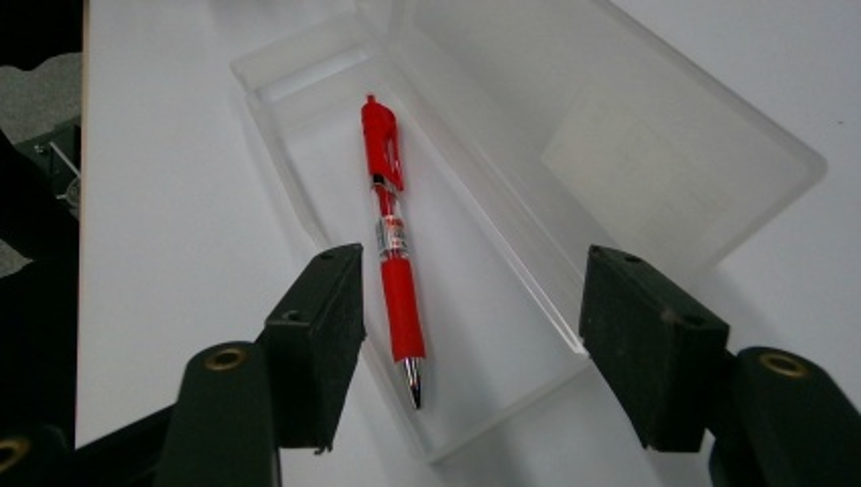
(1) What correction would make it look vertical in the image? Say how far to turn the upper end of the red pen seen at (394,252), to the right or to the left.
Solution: Turn it 7° to the right
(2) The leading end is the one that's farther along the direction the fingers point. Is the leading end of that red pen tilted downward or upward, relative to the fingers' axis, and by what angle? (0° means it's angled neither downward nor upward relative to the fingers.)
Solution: 43° upward
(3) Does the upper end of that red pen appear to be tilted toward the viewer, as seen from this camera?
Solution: No
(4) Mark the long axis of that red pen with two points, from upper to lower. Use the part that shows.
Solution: (374,95) and (414,409)
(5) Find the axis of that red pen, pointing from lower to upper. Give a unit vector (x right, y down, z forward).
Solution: x=-0.15, y=-0.86, z=0.49
